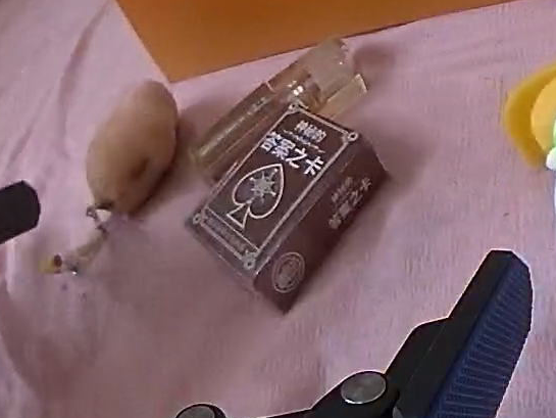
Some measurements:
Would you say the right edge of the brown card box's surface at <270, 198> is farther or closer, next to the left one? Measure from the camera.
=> closer
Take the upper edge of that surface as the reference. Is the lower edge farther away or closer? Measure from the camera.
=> closer
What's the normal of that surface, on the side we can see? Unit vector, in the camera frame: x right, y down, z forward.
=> (-0.48, -0.55, -0.68)
